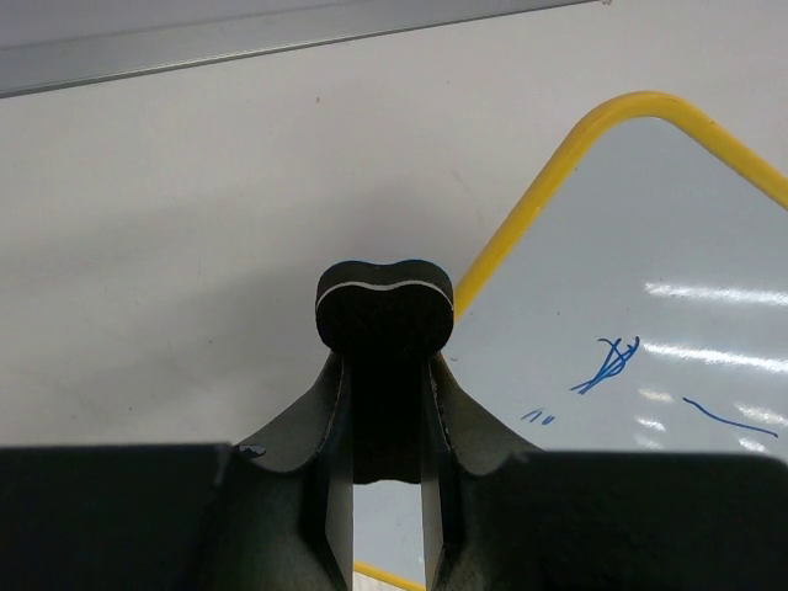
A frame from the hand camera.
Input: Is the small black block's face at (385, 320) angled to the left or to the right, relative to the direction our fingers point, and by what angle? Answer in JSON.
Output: {"direction": "left", "degrees": 3}
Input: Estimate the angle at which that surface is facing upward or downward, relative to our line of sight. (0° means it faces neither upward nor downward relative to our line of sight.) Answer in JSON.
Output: {"direction": "down", "degrees": 24}
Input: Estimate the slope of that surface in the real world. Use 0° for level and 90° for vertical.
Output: 36°
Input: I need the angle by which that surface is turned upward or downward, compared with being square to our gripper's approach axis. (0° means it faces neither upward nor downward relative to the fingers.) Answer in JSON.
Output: {"direction": "up", "degrees": 29}
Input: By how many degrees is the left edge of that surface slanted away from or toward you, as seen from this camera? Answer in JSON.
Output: {"direction": "away", "degrees": 4}
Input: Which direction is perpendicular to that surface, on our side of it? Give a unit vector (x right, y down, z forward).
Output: (-0.05, 0.36, -0.93)
